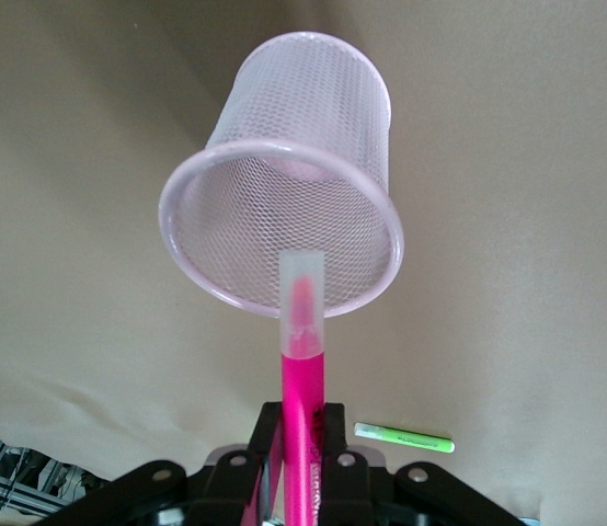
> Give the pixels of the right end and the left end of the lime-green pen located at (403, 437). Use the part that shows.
(454, 446) and (354, 428)
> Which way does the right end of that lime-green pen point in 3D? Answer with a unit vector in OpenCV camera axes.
(0.97, 0.23, 0.05)
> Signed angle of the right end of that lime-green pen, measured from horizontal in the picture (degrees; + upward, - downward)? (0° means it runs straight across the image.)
-11
